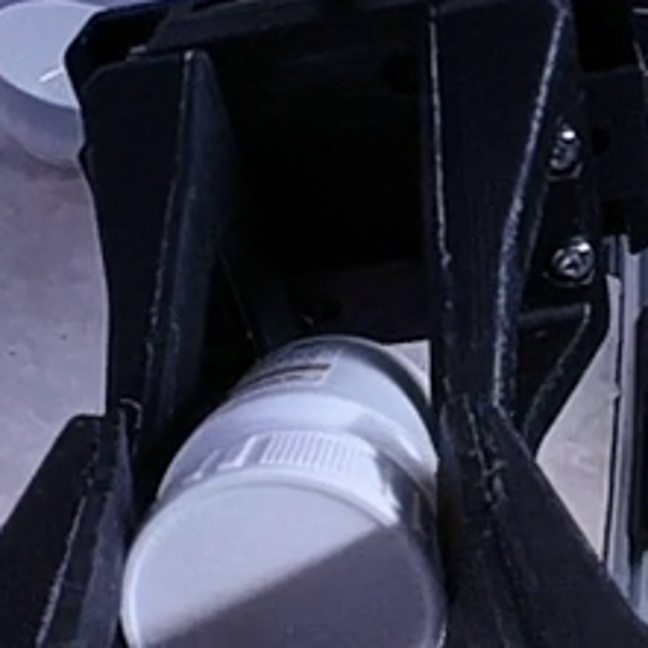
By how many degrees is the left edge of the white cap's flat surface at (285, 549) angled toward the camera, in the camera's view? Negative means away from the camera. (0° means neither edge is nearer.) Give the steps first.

Normal (right, down, forward): x=-0.08, y=0.09, z=-0.99
Result: -7

